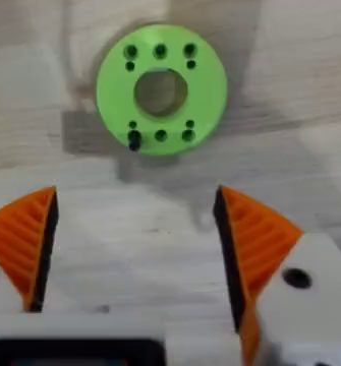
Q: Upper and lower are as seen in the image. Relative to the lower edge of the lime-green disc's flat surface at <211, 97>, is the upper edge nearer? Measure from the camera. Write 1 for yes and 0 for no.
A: 1
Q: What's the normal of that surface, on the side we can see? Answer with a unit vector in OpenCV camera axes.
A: x=0.02, y=0.44, z=-0.90
